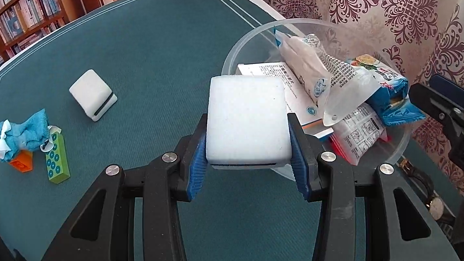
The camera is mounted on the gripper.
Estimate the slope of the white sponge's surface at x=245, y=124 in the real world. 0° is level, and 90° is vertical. 7°
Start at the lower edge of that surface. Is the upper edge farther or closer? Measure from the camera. farther
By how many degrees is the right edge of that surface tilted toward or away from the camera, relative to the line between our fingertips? away by 4°
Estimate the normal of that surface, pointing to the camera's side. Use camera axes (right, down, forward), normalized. x=0.00, y=-0.33, z=-0.94
